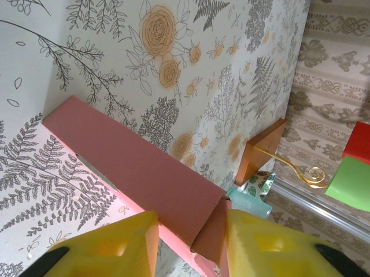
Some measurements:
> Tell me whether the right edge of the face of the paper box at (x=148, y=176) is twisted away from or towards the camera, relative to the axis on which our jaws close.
Towards
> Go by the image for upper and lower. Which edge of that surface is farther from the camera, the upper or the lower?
Upper
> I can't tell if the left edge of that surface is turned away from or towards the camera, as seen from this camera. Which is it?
Away
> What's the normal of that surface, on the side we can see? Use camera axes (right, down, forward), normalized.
x=-0.18, y=-0.55, z=-0.81
